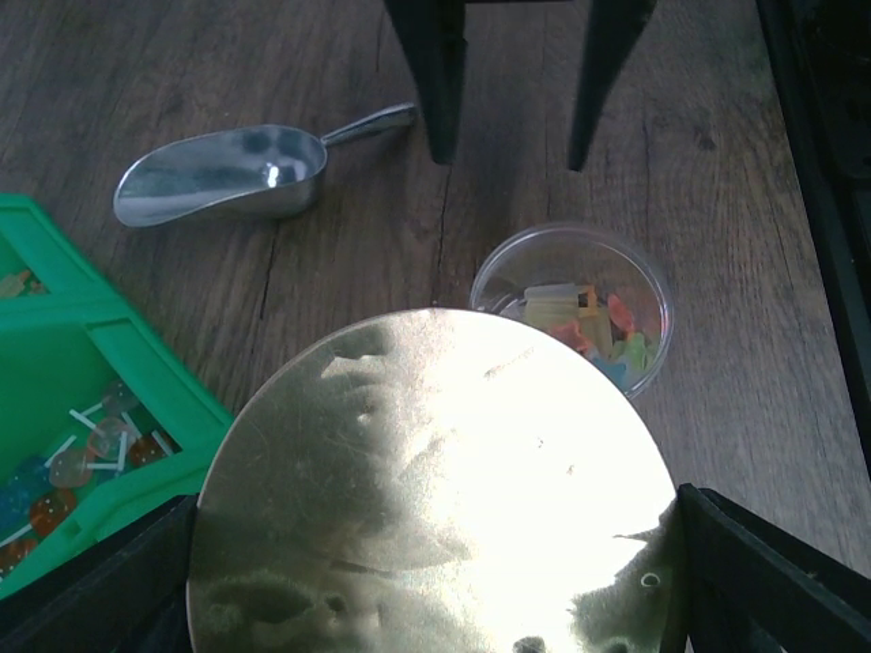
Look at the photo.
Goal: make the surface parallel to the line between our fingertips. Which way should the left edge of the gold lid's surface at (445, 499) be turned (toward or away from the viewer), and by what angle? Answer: Turn it 2° away from the viewer.
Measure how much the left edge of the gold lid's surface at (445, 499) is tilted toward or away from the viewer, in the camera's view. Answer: 2° toward the viewer.
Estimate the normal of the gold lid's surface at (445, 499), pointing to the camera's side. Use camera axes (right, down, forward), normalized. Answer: x=0.02, y=-0.27, z=-0.96
